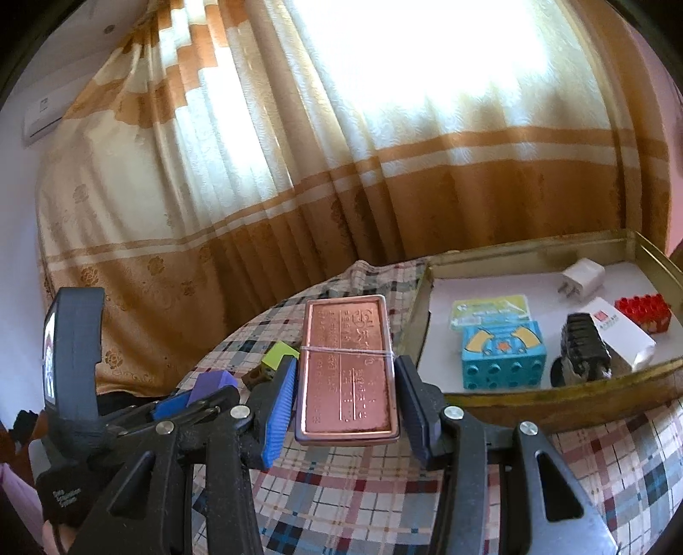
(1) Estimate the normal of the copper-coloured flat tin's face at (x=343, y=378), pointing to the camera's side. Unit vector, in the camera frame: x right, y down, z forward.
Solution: x=-0.13, y=-0.70, z=-0.70
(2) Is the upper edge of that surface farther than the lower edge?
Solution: Yes
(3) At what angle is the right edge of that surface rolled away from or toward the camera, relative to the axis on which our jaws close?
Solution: Toward the camera by 7 degrees
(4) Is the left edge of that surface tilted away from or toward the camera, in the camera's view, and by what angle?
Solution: Away from the camera by 8 degrees
